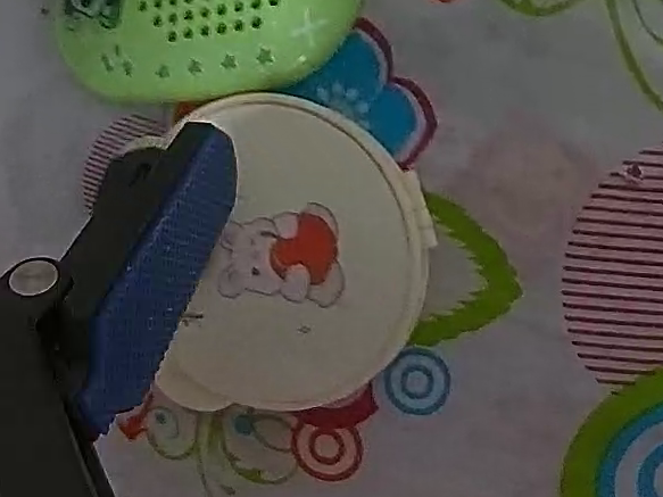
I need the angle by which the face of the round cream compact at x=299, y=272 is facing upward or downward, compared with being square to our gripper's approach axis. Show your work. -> Normal (right, down, forward): [-0.33, 0.05, -0.94]
Fingers: [0.17, -0.63, 0.76]
Result: up by 36°
